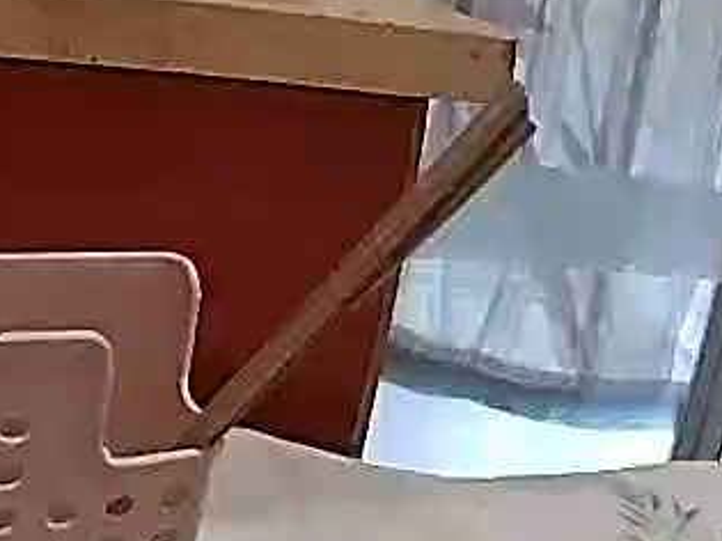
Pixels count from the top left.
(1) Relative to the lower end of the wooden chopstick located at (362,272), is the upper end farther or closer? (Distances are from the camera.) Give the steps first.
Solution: Ends: upper (526,98); lower (190,440)
Axis, lower to upper (right, down, forward): [0.70, -0.68, -0.19]
Result: closer
